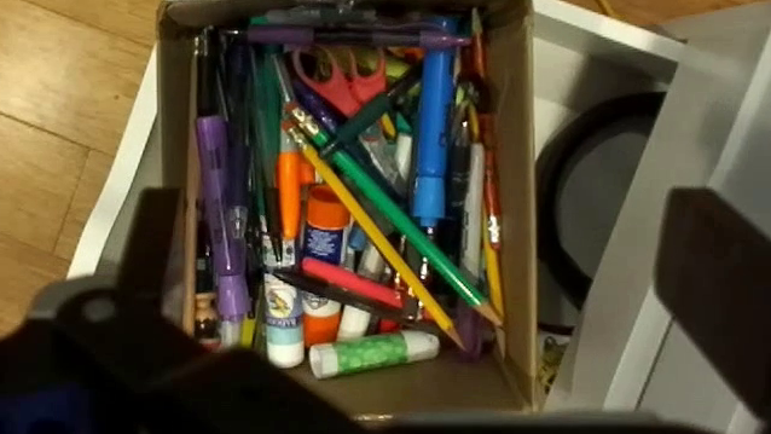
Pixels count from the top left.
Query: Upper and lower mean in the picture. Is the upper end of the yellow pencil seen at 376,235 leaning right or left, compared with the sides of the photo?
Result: Left
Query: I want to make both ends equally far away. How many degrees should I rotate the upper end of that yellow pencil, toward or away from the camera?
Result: Turn it away from the camera by 6°
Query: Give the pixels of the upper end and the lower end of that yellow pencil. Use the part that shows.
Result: 292,130 and 465,347
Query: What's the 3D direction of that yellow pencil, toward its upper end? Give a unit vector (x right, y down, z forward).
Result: [-0.62, -0.78, -0.10]
